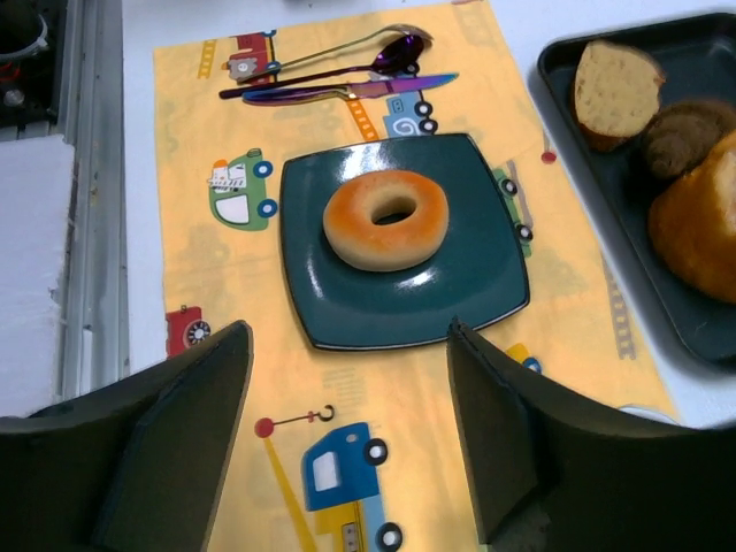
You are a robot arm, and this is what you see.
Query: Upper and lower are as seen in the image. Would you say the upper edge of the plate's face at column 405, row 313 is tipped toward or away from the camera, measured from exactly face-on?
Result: Away from the camera.
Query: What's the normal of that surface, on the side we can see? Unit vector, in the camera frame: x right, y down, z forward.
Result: x=-0.01, y=-0.37, z=-0.93
